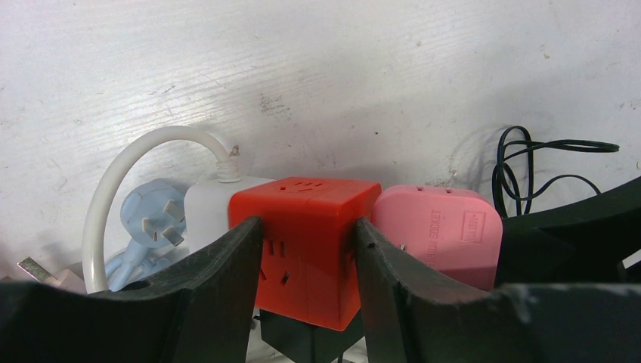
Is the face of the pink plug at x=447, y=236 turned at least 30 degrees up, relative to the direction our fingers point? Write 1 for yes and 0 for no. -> 1
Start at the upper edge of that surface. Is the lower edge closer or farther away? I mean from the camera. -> Farther away
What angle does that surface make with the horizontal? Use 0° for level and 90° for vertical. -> 23 degrees
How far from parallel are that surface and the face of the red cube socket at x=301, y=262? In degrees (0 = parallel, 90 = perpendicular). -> 18 degrees
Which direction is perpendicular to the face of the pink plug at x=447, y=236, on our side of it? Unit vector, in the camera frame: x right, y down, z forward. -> (-0.19, 0.18, -0.97)
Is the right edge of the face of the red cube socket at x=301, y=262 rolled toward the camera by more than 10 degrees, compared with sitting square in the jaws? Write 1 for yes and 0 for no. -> 1
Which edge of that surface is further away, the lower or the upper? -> Lower
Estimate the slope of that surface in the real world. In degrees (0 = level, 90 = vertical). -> 40 degrees
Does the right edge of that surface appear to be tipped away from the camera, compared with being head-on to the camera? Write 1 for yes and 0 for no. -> 0
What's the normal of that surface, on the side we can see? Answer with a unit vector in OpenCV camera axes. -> (-0.48, 0.16, -0.86)
